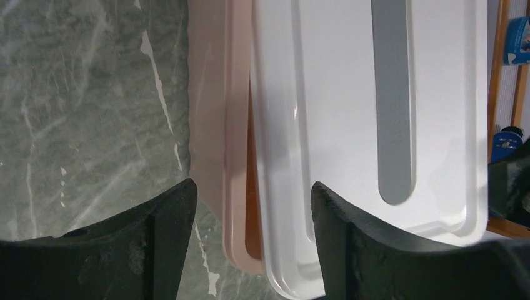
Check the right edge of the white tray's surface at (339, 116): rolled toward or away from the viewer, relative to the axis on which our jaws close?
Away

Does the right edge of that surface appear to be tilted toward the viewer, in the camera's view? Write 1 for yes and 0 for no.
0

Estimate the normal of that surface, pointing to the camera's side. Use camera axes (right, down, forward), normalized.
(0.37, 0.11, -0.92)

